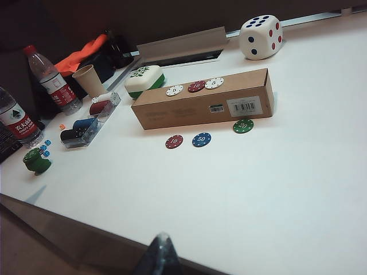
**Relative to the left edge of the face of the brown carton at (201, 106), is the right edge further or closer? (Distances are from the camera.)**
Closer.

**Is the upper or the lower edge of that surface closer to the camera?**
Upper.

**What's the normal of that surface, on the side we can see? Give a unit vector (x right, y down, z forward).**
[-0.32, 0.65, -0.69]

